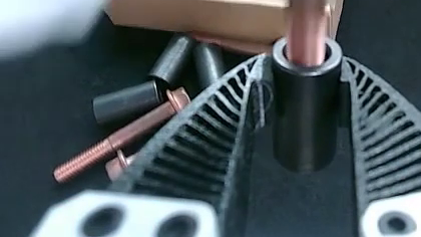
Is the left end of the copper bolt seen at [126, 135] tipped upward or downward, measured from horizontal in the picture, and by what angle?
32 deg down
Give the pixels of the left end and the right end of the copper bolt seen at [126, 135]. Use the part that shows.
[55, 179] and [188, 96]
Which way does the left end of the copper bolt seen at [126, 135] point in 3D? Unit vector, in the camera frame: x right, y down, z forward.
x=-0.85, y=0.53, z=0.02
